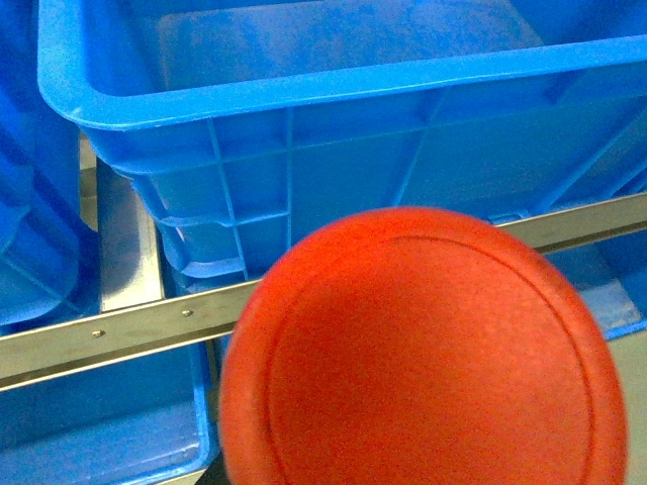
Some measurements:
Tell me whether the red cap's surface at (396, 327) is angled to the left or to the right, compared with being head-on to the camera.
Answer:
Right.
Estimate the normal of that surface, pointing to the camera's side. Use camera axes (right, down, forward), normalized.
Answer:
(0.07, -0.23, -0.97)
